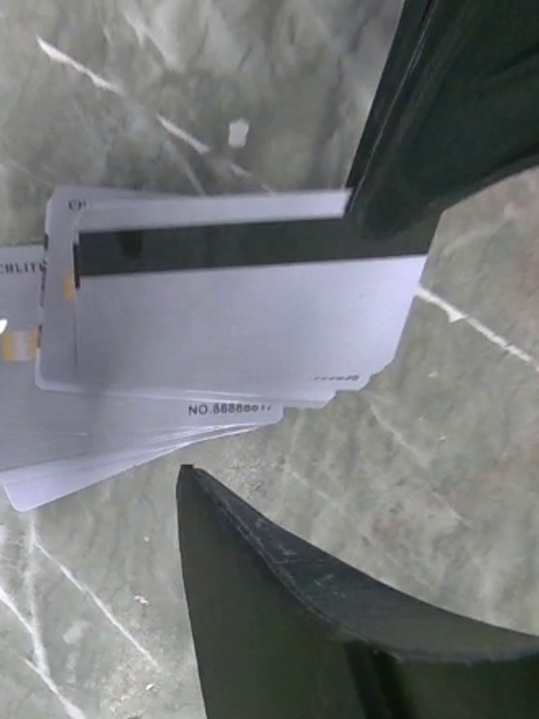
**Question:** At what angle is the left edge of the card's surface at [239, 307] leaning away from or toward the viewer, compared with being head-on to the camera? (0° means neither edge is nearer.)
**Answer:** 8° toward the viewer

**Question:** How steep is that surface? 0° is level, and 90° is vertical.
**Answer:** 37°

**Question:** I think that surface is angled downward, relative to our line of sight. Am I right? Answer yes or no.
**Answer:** yes

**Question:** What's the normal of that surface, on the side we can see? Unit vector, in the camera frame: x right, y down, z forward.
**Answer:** x=0.13, y=0.67, z=-0.73

